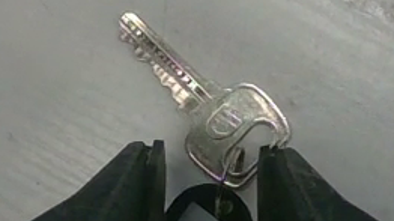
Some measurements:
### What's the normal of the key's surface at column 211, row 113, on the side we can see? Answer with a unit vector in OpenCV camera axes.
(-0.17, -0.02, -0.99)

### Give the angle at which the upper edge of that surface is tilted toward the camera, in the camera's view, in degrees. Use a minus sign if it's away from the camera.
-1

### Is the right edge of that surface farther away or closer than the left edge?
Closer.

